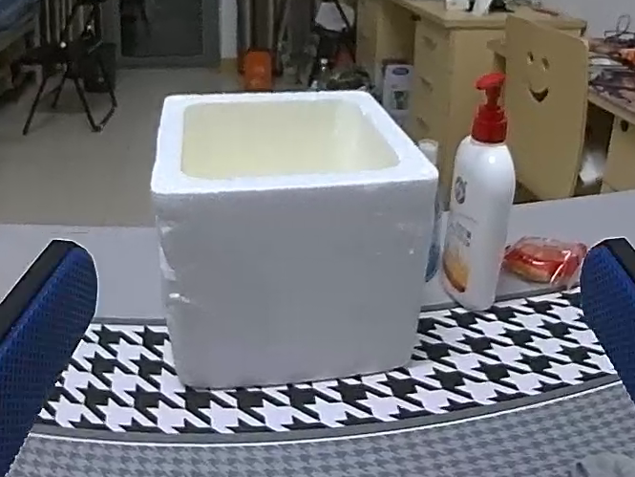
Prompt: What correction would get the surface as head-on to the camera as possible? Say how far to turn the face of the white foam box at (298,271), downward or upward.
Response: turn it up by 35 deg

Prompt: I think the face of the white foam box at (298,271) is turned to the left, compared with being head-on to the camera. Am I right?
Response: no

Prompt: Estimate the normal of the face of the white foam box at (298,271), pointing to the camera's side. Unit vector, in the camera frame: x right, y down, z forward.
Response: (0.19, 0.52, -0.83)

